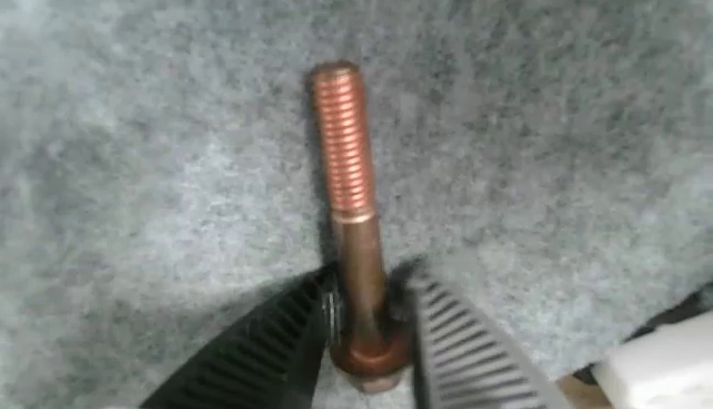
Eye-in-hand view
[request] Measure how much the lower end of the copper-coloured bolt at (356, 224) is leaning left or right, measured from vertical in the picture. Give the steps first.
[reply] Ends: lower (377, 391); upper (335, 62)
Result: Right by 7 degrees.
